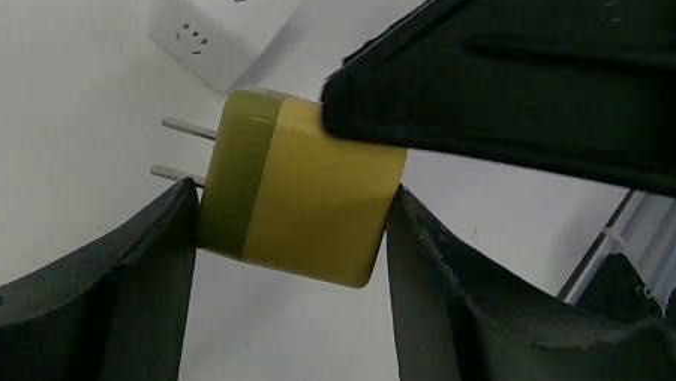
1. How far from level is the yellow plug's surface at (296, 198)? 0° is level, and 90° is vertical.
45°
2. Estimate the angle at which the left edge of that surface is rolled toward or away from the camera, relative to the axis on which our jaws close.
5° away from the camera
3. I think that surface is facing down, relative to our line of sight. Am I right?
Yes
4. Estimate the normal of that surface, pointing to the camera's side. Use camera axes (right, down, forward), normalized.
(-0.07, 0.25, -0.97)
